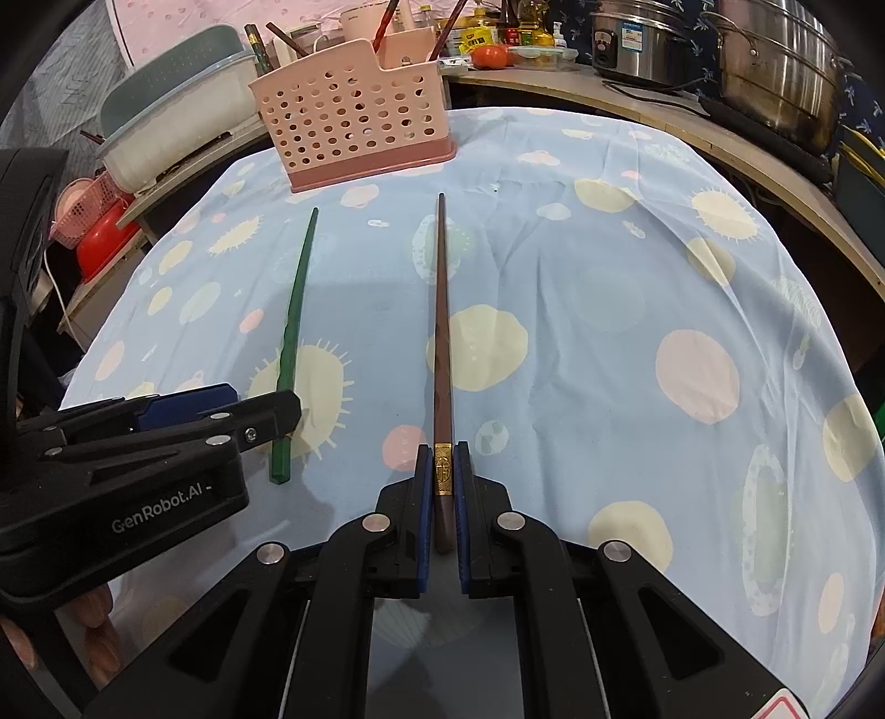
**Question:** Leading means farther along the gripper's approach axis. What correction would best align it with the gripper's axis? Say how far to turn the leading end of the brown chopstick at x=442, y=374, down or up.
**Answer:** turn it 39 degrees down

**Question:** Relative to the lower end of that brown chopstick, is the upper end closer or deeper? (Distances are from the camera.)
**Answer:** deeper

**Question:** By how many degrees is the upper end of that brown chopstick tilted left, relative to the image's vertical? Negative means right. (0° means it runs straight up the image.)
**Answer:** 1

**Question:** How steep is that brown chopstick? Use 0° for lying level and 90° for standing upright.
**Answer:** 3 degrees

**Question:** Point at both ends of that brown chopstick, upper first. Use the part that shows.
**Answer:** x=441, y=193 and x=445, y=554

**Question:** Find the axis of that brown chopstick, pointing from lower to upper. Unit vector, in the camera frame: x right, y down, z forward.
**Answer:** [-0.01, -0.78, 0.62]

